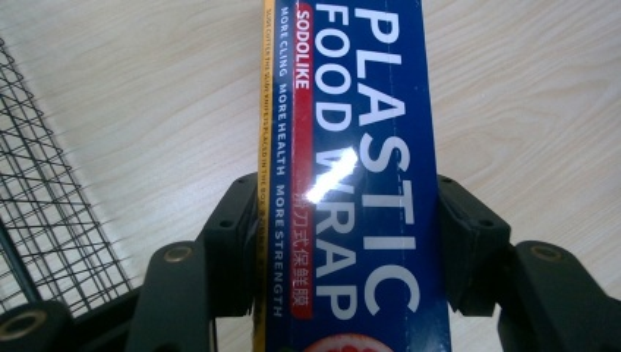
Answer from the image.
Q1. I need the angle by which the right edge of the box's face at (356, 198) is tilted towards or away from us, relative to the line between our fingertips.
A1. away by 7 degrees

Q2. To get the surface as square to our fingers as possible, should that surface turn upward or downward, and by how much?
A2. turn it down by 32 degrees

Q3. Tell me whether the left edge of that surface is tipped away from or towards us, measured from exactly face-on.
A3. towards

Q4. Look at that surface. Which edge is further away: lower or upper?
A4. upper

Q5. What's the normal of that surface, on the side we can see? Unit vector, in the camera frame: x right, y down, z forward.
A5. (0.12, -0.24, -0.96)

